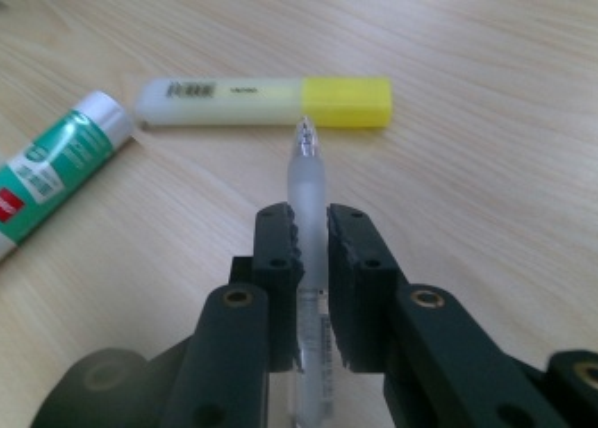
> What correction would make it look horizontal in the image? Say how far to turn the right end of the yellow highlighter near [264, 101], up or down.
0°
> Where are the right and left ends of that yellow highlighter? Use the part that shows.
[391, 102] and [135, 101]
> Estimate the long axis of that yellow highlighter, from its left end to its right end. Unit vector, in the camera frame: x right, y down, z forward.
x=1.00, y=0.04, z=-0.06
